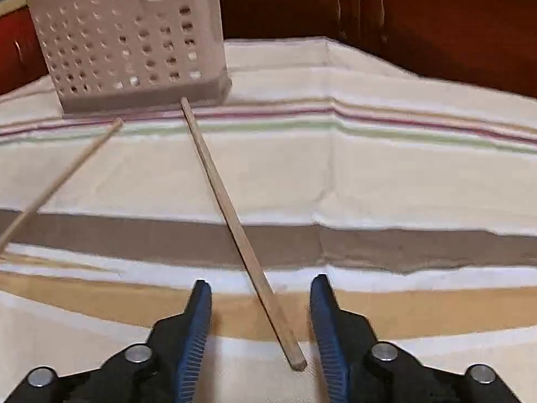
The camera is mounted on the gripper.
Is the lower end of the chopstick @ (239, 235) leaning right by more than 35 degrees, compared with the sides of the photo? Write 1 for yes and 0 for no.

0

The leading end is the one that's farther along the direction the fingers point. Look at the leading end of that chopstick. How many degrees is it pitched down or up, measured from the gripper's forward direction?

Up by 27 degrees

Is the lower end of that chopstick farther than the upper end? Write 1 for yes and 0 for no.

0

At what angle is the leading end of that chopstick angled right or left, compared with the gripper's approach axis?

Left by 22 degrees

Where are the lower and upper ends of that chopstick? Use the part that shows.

(301, 370) and (181, 98)

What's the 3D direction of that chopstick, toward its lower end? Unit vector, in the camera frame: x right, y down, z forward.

x=0.36, y=0.62, z=-0.70

